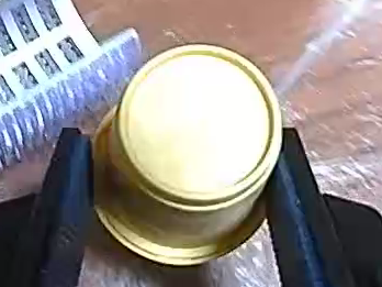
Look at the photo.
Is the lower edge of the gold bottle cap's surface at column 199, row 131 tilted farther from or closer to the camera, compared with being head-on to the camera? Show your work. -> Normal (right, down, forward): [0.12, -0.33, -0.94]
Result: Closer to the camera
